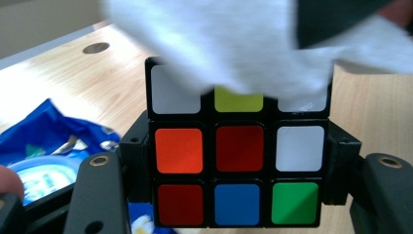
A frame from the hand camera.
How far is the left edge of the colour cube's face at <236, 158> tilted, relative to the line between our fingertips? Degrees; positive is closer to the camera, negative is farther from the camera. -2
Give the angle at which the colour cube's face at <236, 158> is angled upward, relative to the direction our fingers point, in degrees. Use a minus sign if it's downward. 10
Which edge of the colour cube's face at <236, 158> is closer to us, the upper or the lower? The upper edge.
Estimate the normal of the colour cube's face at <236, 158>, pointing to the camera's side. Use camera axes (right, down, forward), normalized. x=-0.04, y=0.14, z=-0.99
